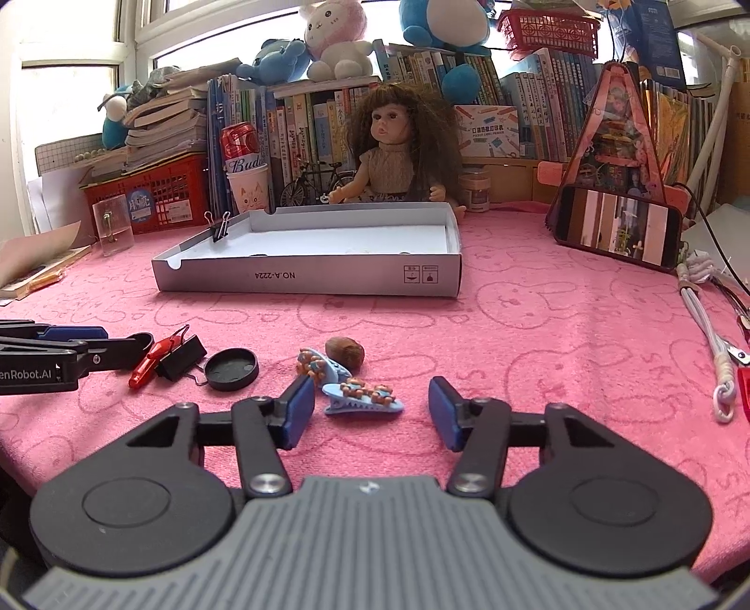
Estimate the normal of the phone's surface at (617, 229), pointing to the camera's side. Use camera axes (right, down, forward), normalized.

x=-0.64, y=-0.06, z=-0.76

